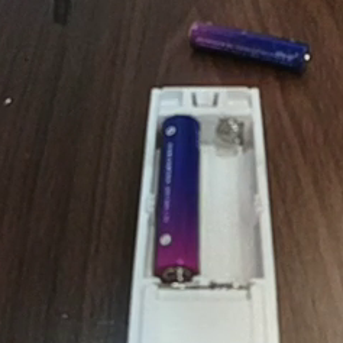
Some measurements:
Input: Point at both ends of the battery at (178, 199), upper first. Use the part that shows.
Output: (181, 116) and (175, 283)
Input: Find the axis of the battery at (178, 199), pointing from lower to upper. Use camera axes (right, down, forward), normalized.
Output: [0.04, -0.78, 0.63]
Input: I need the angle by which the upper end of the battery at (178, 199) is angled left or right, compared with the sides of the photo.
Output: 2° right
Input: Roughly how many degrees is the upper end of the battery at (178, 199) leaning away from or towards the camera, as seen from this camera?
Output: 37° away
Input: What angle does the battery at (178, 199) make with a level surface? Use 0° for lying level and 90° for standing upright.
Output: 3°
